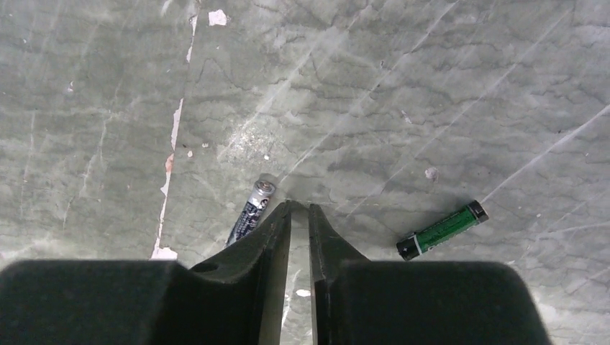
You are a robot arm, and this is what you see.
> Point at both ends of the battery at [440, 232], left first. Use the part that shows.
[399, 253] and [483, 208]
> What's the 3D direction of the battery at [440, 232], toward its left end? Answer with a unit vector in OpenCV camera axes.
[-0.78, 0.54, 0.31]
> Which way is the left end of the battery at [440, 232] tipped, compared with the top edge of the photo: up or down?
Down.
